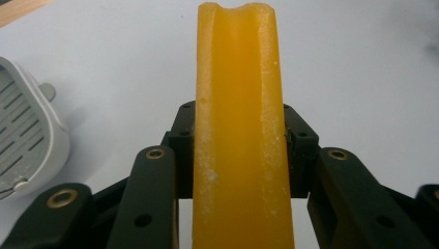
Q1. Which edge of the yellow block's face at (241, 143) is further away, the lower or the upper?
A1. Upper.

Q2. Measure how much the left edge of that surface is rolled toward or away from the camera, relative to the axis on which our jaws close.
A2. 1 deg toward.

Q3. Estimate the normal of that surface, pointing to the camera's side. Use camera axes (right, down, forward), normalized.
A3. [0.02, -0.30, -0.95]

